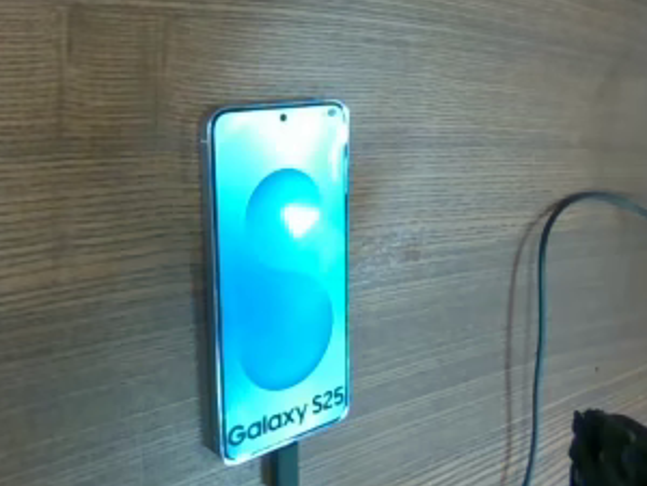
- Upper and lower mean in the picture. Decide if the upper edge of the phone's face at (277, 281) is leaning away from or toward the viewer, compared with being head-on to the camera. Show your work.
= Normal (right, down, forward): x=0.65, y=0.18, z=-0.74
Result: Toward.
